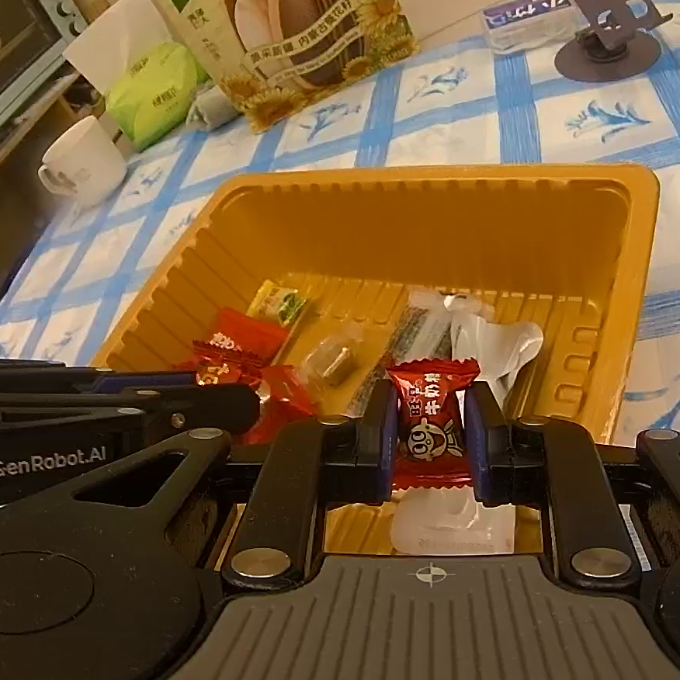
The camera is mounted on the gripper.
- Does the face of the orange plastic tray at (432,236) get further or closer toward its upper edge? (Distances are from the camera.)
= Closer.
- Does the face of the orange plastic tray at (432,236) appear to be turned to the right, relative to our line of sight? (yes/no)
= No.
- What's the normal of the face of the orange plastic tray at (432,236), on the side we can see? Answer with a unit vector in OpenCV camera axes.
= x=-0.54, y=0.63, z=-0.56
